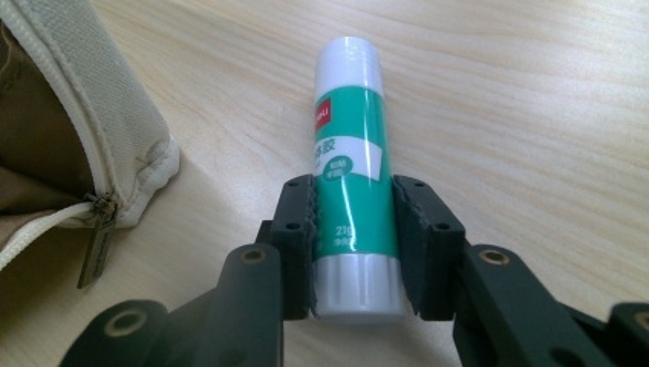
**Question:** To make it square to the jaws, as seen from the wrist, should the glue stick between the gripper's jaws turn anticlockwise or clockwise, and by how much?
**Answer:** Turn it anticlockwise by 2 degrees

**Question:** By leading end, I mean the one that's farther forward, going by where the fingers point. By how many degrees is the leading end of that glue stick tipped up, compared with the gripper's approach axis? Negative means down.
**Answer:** 47

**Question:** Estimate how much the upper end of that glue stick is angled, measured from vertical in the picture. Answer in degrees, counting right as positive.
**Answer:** 0

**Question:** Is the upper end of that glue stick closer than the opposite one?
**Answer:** No

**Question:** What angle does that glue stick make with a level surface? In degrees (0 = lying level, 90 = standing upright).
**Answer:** 3 degrees

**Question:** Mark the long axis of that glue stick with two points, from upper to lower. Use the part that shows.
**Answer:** [351, 37] and [352, 323]

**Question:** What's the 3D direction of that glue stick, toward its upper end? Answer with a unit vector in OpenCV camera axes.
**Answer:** (0.03, -0.90, 0.43)

